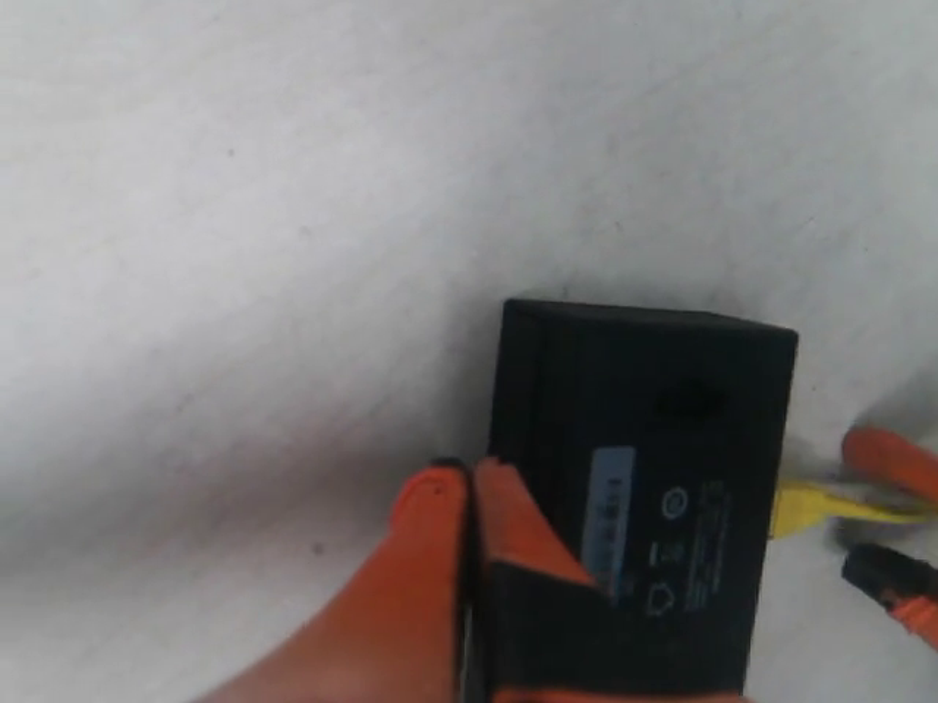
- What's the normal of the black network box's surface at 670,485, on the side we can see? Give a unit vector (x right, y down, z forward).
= [0.45, 0.14, -0.88]
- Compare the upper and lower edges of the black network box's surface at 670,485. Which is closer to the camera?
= upper
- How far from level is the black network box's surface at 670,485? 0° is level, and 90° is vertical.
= 3°
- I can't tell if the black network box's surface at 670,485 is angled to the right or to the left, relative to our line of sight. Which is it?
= right
